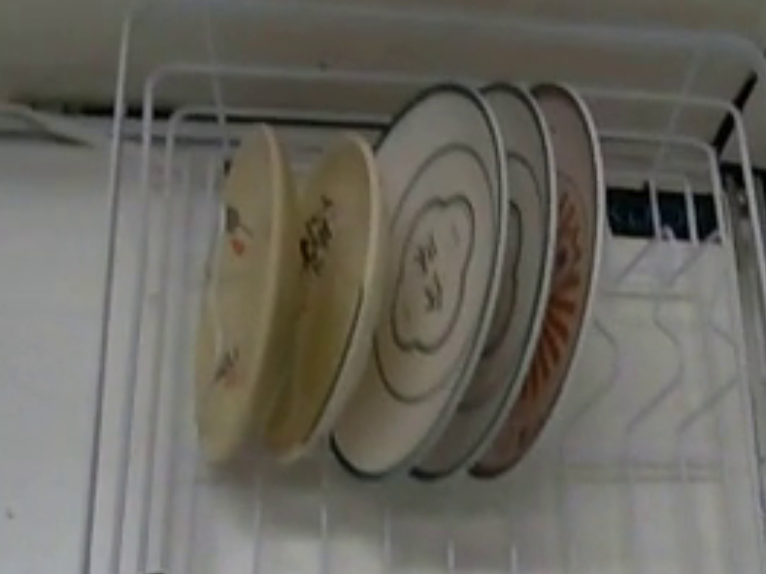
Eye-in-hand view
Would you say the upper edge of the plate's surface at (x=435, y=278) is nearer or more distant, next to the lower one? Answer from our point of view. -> more distant
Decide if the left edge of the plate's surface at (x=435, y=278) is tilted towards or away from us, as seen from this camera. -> away
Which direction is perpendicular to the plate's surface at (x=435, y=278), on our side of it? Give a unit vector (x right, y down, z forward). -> x=-0.89, y=-0.22, z=-0.39
